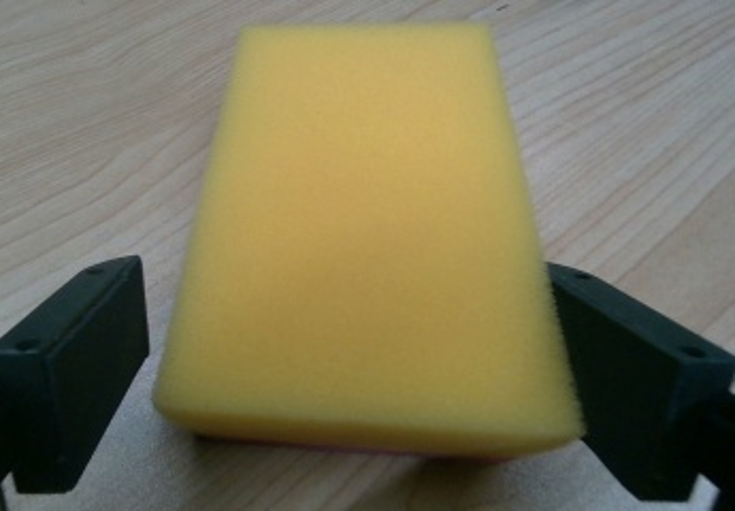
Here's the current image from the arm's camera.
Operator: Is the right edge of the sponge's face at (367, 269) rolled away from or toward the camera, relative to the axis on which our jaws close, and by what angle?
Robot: 4 degrees toward
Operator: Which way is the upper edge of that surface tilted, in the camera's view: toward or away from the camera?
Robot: away
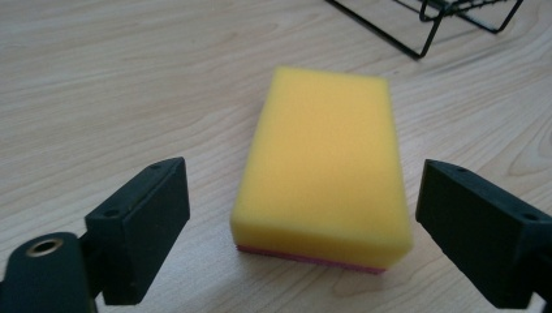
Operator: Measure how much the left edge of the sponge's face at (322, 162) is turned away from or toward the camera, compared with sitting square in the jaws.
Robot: 2 degrees toward
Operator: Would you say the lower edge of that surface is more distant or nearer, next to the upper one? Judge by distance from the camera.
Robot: nearer
